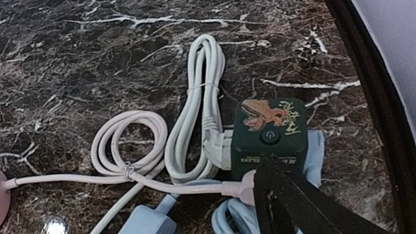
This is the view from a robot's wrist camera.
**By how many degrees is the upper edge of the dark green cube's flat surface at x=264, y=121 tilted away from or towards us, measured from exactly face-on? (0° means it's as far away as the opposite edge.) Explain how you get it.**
Normal (right, down, forward): (-0.11, -0.68, -0.73)
Result: away by 42°

